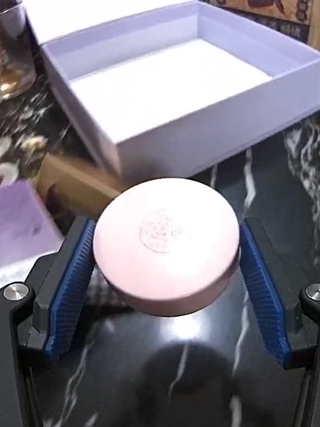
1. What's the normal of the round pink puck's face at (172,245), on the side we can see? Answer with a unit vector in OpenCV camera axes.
(-0.13, -0.57, -0.81)
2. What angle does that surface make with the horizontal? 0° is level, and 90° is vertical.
4°
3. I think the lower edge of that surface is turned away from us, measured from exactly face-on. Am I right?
No
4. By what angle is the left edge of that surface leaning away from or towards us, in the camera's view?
7° away from us
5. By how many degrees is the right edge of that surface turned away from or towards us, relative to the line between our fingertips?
7° towards us
